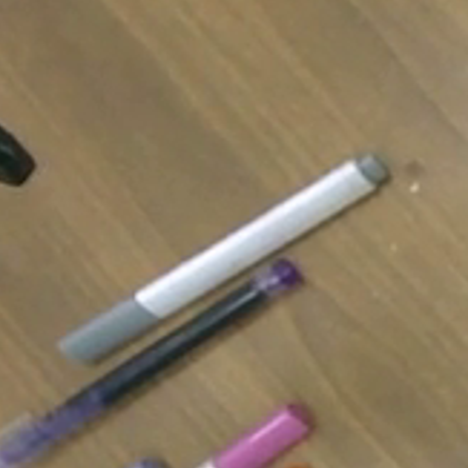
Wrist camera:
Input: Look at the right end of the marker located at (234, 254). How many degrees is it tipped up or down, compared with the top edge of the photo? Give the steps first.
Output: Ends: right (384, 163); left (66, 356)
Result: up by 31°
